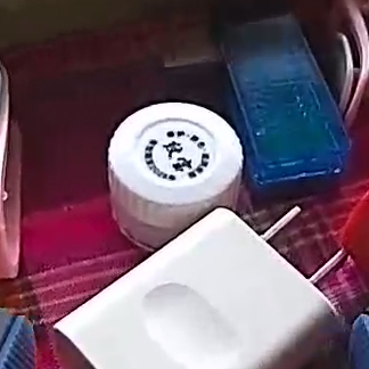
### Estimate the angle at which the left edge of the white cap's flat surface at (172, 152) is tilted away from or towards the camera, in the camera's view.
Towards the camera by 3 degrees.

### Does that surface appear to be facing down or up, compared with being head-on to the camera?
Up.

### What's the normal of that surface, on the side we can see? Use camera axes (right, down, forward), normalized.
[0.05, -0.58, -0.81]

